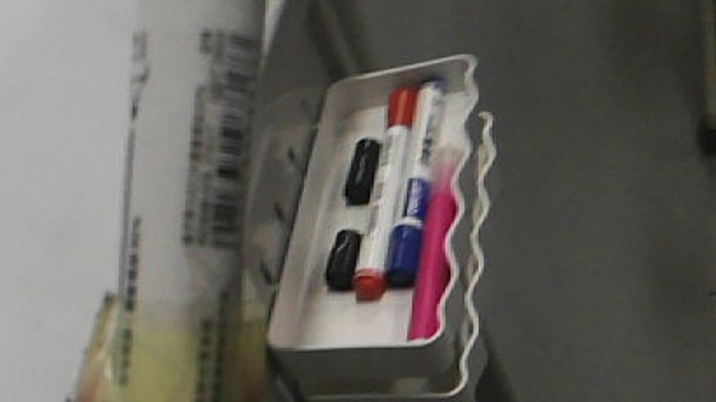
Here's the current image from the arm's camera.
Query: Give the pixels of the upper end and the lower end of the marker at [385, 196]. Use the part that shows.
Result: [406, 87] and [366, 300]
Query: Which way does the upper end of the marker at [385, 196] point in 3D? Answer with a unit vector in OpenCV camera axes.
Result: (0.14, -0.74, 0.66)
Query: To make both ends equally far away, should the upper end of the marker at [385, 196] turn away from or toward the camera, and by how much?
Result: turn it toward the camera by 43 deg
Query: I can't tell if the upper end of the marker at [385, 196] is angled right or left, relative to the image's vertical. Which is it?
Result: right
